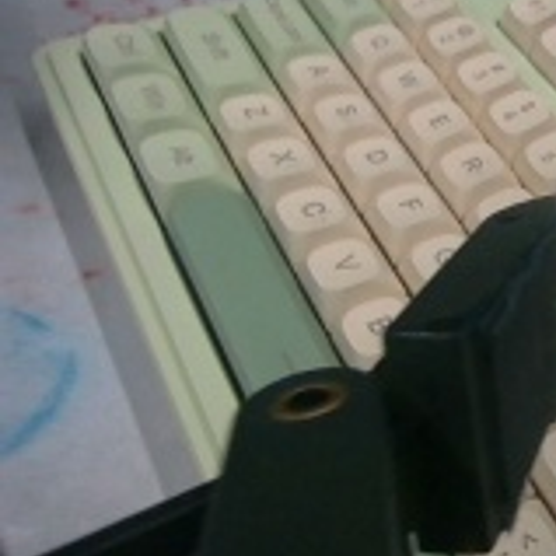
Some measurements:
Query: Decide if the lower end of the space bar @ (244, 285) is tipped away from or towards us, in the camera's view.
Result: Towards
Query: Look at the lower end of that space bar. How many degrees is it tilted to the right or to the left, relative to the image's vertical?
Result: 26 degrees right
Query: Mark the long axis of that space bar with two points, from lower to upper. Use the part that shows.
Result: (292, 382) and (195, 184)
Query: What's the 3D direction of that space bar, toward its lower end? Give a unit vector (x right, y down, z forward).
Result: (0.32, 0.69, -0.65)
